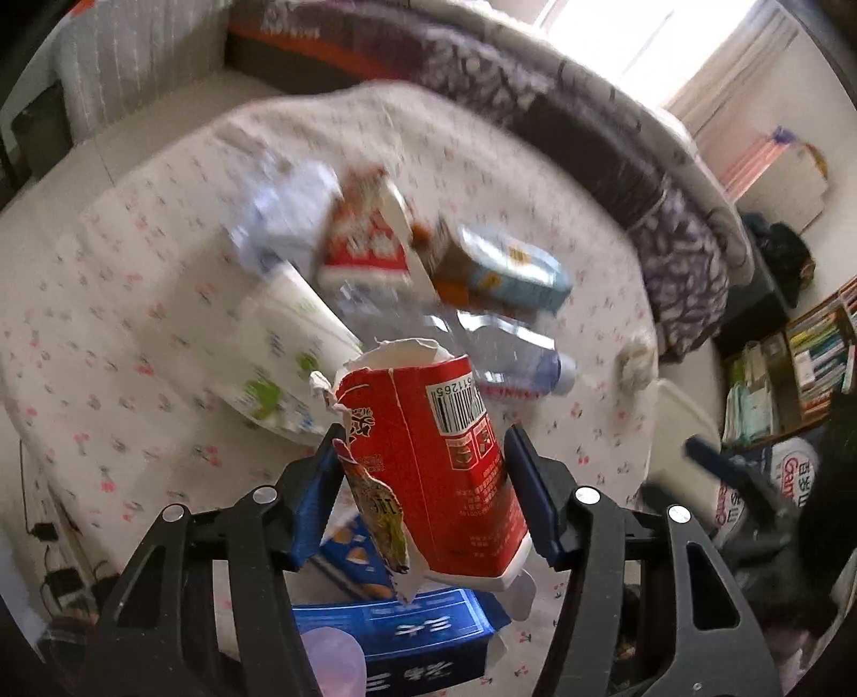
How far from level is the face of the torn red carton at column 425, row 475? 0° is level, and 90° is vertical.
36°
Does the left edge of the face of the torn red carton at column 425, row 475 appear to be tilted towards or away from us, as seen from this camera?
Away
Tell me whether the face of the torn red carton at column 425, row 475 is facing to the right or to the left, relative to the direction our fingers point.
Left
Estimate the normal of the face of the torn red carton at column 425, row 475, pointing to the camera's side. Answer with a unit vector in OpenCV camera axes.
x=-0.16, y=-0.01, z=-0.99
